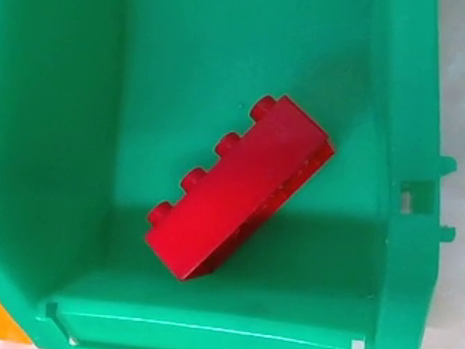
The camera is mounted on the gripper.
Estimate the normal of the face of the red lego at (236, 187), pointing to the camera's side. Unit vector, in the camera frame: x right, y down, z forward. (-0.23, -0.09, -0.97)
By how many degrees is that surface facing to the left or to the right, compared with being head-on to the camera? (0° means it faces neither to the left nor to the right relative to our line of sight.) 13 degrees to the left
